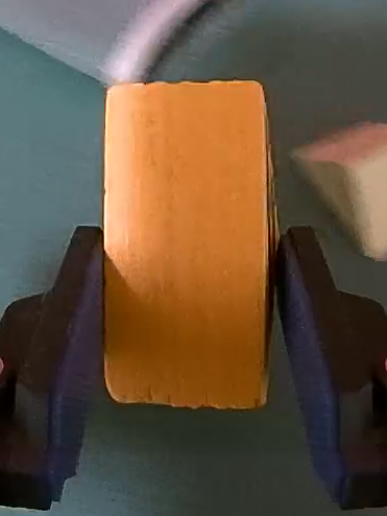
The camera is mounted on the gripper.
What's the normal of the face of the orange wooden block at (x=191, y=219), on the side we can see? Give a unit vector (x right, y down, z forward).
x=-0.14, y=0.06, z=-0.99
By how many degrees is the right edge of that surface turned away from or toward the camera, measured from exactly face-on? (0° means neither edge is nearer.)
8 deg toward
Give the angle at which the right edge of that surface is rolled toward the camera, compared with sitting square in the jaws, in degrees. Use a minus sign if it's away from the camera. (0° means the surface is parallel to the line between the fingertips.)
8
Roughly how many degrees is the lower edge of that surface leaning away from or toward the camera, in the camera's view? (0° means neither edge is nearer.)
0 deg
